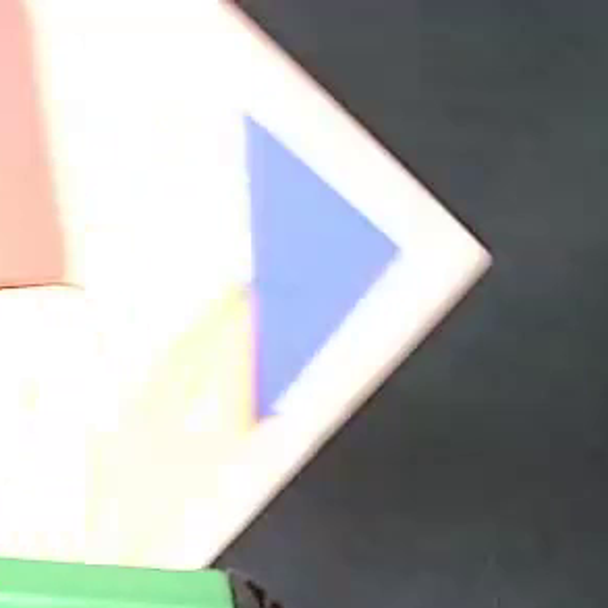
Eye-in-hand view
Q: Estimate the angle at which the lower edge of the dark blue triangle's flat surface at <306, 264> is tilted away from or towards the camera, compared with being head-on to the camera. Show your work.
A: Normal (right, down, forward): x=0.23, y=0.15, z=-0.96
Result: 6° away from the camera
